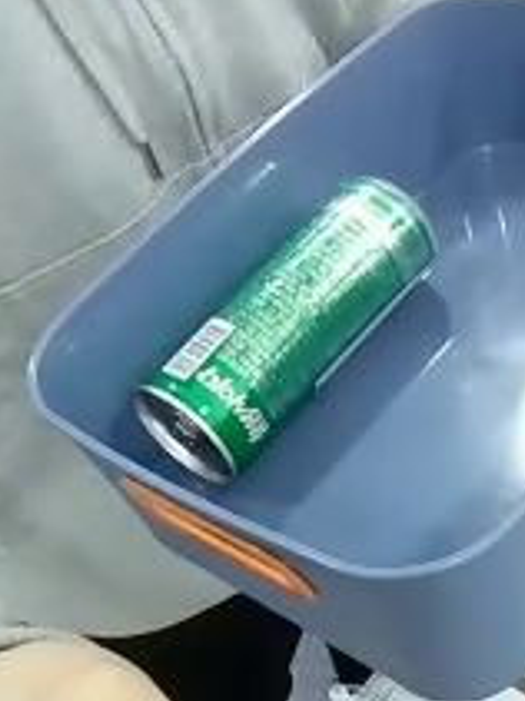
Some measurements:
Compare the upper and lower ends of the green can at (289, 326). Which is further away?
upper

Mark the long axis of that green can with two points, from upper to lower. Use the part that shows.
(409, 197) and (173, 458)

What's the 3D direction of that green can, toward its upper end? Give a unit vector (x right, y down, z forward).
x=0.61, y=-0.70, z=0.38

